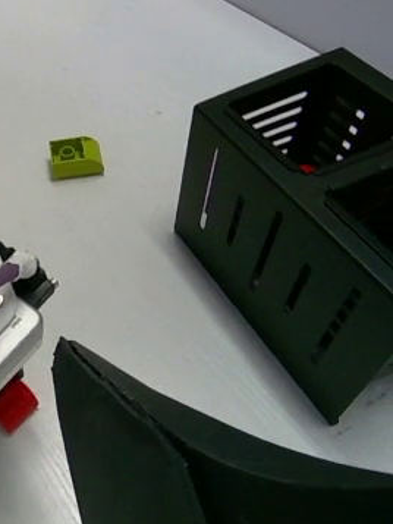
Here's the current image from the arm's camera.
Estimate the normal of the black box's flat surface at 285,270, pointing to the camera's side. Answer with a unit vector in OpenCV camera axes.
[-0.84, 0.35, -0.40]
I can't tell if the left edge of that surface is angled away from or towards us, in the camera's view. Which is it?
away
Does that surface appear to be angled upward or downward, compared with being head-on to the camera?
down
